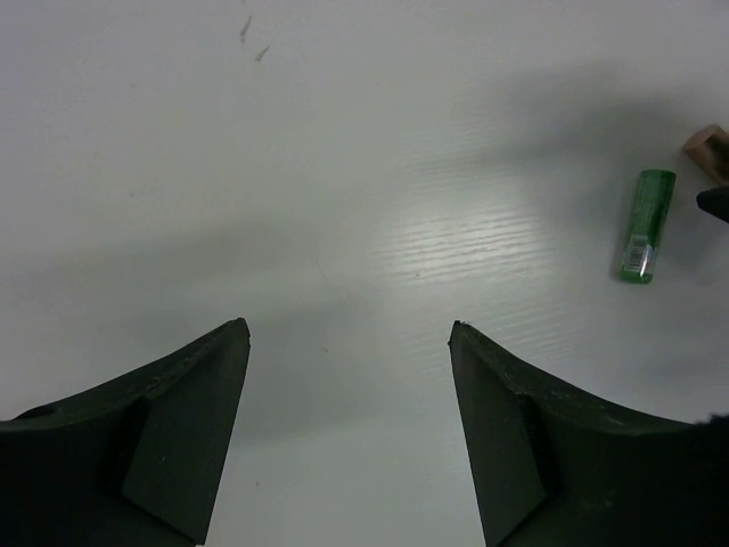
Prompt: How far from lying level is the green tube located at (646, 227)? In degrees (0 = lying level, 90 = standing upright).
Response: 0°

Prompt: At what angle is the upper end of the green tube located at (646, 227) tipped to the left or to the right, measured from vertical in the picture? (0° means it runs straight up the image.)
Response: 13° right

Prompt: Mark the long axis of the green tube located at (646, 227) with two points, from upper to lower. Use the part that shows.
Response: (659, 170) and (633, 283)

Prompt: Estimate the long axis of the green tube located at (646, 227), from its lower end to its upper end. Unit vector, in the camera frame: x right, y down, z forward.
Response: [0.22, -0.98, -0.02]

